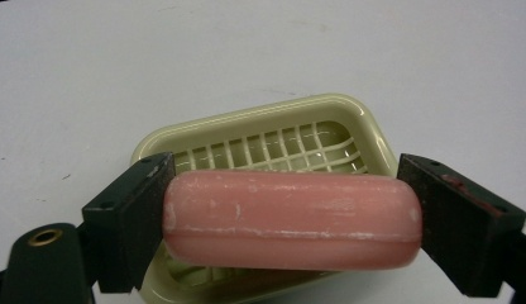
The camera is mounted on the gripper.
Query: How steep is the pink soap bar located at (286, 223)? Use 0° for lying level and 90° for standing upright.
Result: 0°
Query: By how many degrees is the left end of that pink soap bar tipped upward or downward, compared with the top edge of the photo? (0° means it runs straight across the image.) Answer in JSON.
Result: {"direction": "up", "degrees": 5}
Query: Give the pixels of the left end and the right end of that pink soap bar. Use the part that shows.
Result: (162, 211) and (422, 235)
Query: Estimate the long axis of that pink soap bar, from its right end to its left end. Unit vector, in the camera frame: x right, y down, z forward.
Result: (-1.00, -0.08, 0.02)
